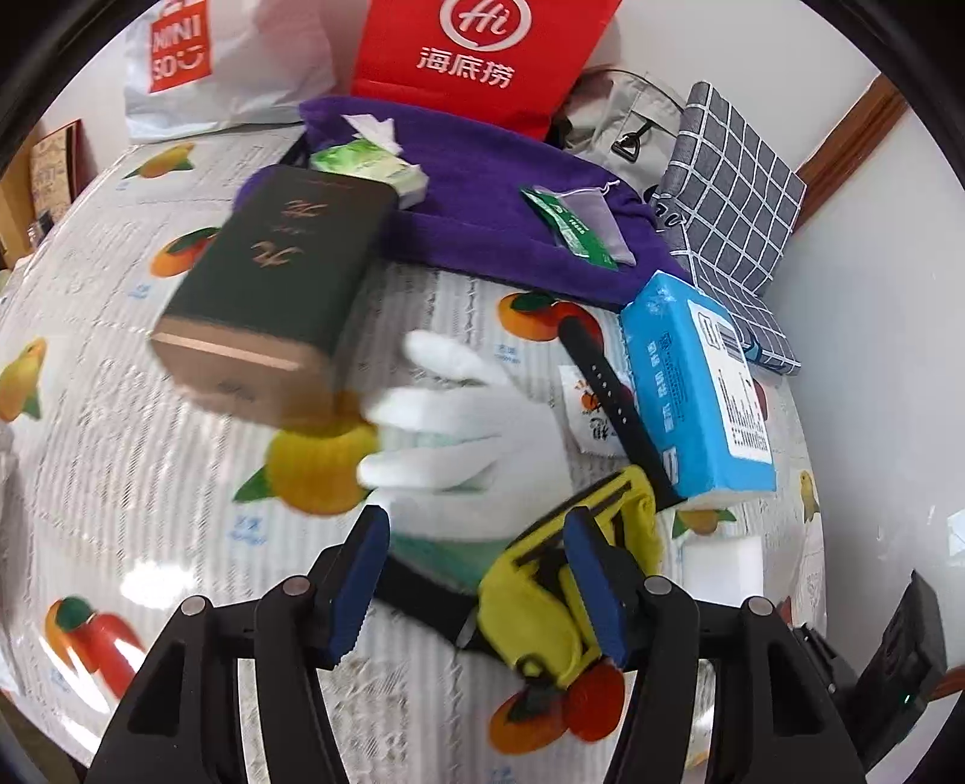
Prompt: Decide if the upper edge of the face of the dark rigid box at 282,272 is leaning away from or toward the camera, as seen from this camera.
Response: away

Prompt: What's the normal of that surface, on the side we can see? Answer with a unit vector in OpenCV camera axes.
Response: (0.34, -0.44, -0.83)

